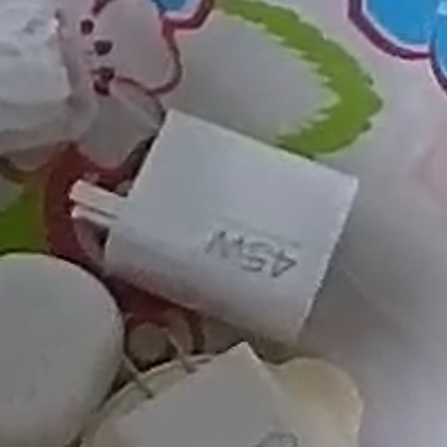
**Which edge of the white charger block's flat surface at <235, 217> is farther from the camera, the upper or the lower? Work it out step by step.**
Normal (right, down, forward): [0.05, -0.38, -0.92]
Result: Upper.

